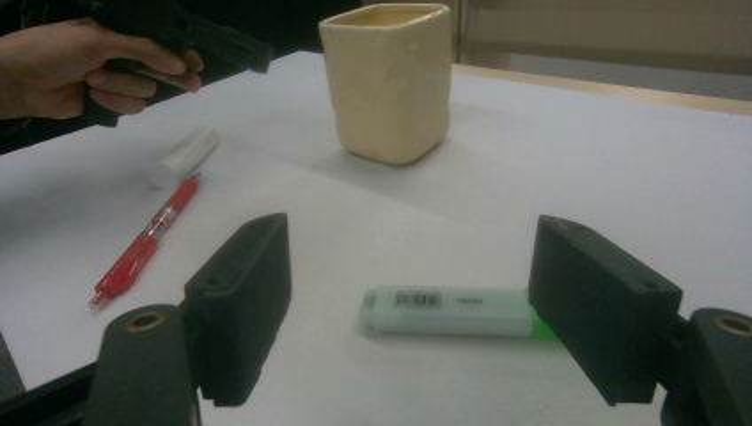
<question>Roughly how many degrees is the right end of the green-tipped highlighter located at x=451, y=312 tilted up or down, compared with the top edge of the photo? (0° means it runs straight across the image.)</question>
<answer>1 degree down</answer>
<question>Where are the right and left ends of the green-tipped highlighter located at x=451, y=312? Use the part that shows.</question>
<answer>x=550, y=314 and x=360, y=311</answer>
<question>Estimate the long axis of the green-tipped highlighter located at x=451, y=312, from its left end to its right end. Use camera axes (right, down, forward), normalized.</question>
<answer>(0.99, -0.02, -0.17)</answer>
